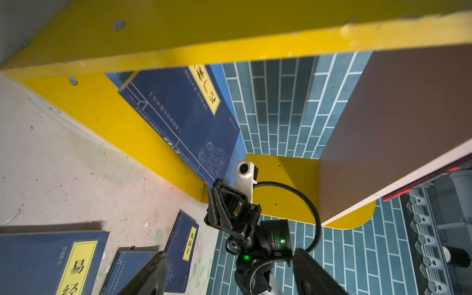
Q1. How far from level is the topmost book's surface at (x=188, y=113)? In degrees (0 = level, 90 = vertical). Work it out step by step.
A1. Normal (right, down, forward): (0.92, 0.04, -0.39)
Up: (0.96, 0.09, -0.28)
Result: 7 deg

